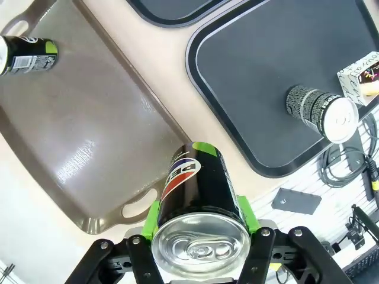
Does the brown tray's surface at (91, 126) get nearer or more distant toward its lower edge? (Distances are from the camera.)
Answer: More distant
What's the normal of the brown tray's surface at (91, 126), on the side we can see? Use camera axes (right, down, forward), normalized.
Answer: [-0.02, 0.35, -0.94]
